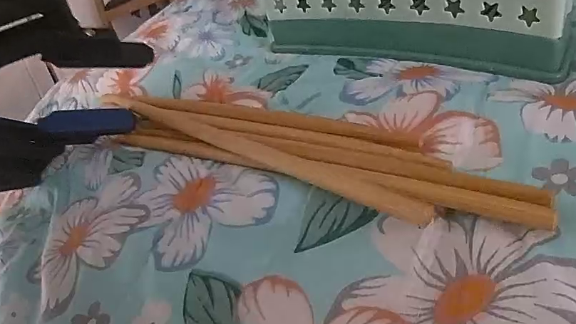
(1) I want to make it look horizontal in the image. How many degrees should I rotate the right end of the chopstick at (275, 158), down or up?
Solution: turn it up by 21°
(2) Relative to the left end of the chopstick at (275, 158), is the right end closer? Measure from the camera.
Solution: yes
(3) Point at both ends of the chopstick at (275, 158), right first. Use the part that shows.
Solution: (433, 218) and (120, 101)
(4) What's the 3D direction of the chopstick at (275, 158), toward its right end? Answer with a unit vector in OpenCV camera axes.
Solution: (0.73, 0.27, -0.63)
